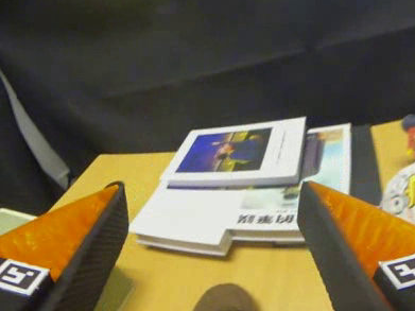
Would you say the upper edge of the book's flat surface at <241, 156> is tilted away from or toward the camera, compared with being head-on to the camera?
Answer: away
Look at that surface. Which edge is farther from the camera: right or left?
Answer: left
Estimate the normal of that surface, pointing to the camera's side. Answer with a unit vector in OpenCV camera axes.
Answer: x=-0.35, y=-0.72, z=-0.59
